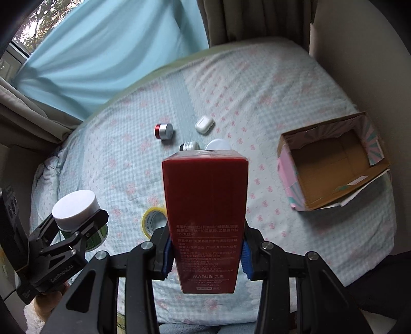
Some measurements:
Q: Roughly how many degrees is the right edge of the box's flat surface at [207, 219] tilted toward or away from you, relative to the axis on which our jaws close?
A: Toward by 1 deg.
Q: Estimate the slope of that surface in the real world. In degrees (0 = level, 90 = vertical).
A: 30 deg.
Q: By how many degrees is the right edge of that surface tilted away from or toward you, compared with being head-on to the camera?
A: 0 deg.
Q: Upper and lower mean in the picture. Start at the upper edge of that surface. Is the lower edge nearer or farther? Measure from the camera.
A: Farther.
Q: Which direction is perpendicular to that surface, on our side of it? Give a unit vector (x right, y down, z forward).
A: [-0.01, 0.17, -0.98]
